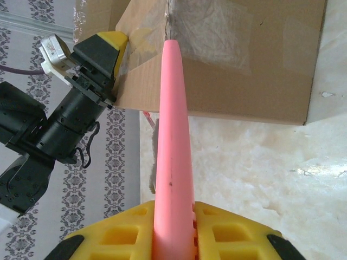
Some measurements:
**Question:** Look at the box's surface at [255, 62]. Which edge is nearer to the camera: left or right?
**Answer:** Left

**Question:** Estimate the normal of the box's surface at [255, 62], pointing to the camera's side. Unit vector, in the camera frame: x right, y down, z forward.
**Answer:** (0.44, 0.15, -0.89)

